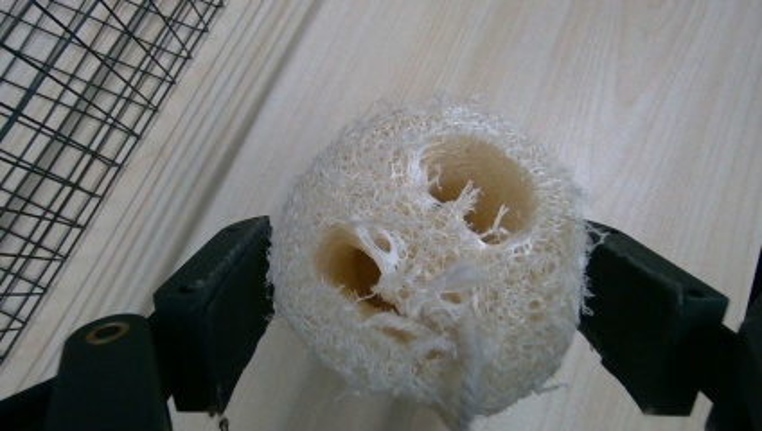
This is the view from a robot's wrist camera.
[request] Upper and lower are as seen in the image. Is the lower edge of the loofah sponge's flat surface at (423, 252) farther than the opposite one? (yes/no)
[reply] no
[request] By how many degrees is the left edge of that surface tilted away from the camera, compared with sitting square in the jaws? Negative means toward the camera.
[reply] 3
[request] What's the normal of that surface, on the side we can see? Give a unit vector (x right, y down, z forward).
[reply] (-0.06, -0.38, -0.92)
